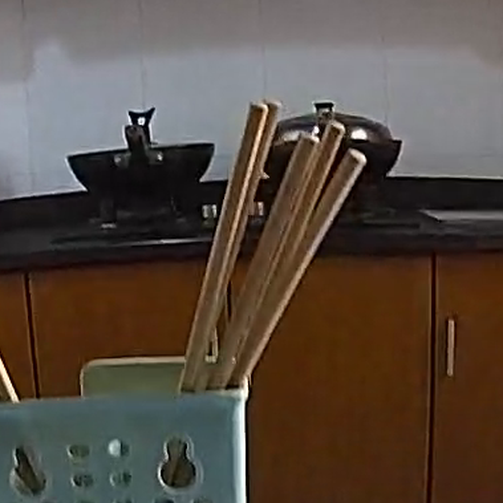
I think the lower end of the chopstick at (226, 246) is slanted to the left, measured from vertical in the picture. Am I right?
Yes
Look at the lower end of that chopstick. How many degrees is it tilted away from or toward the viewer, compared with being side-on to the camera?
Away by 23 degrees
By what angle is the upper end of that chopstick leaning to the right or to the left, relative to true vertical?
Right by 17 degrees
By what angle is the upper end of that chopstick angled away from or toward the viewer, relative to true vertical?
Toward by 19 degrees
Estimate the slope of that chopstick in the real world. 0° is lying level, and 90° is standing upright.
65 degrees
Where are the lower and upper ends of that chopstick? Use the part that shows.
(185, 392) and (268, 101)
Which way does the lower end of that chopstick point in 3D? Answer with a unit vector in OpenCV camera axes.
x=-0.26, y=0.89, z=0.38
